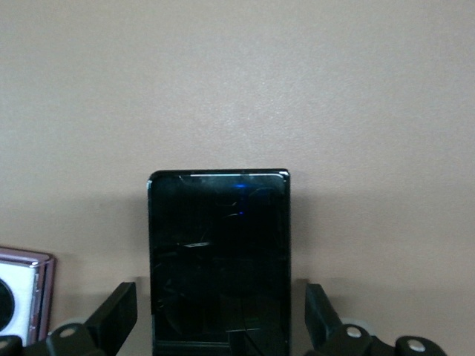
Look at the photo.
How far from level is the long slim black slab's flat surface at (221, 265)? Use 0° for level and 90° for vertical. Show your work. Normal (right, down, forward): (-0.02, 0.03, -1.00)
Up: (-0.02, 0.05, -1.00)
Result: 1°
